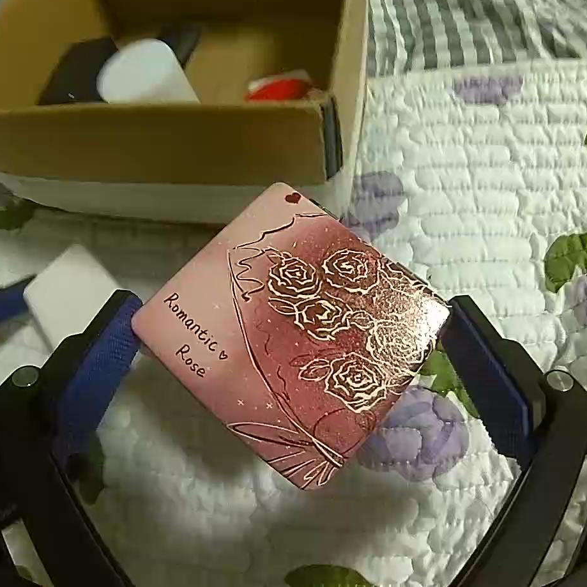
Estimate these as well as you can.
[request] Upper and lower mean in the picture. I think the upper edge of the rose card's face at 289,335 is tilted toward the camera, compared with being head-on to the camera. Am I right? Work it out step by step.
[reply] Normal (right, down, forward): (0.02, -0.31, -0.95)
Result: No.
